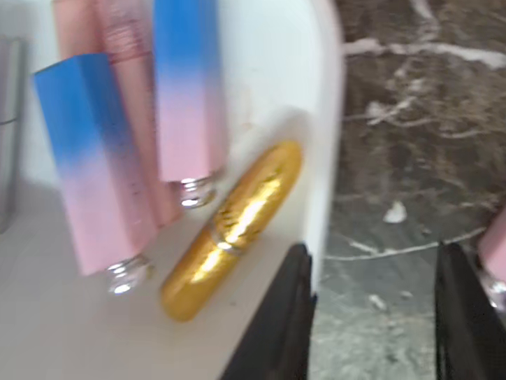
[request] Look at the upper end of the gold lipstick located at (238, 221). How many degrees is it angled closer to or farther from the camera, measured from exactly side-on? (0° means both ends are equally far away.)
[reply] Closer by 27°.
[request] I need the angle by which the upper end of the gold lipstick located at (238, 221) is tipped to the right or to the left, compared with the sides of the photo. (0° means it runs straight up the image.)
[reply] Right by 37°.
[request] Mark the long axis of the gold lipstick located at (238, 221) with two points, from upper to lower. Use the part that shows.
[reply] (297, 143) and (168, 314)
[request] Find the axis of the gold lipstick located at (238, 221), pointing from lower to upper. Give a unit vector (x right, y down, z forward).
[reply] x=0.59, y=-0.70, z=-0.40
